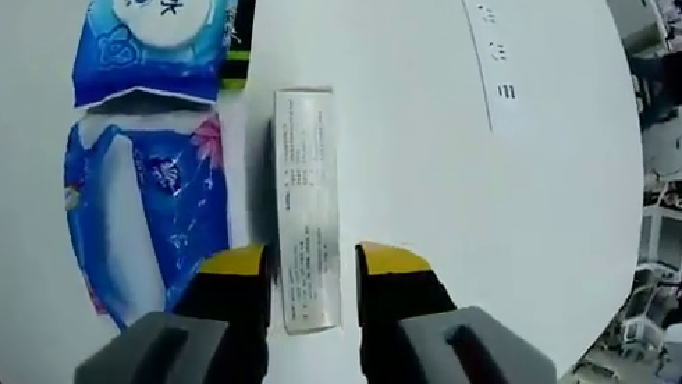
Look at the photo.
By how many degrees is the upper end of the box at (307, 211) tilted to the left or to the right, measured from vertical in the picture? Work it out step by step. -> Ends: upper (301, 89); lower (315, 332)
Result: left by 3°
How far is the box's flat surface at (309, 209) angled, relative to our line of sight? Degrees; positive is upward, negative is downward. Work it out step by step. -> Normal (right, down, forward): [0.41, 0.04, -0.91]
Result: -6
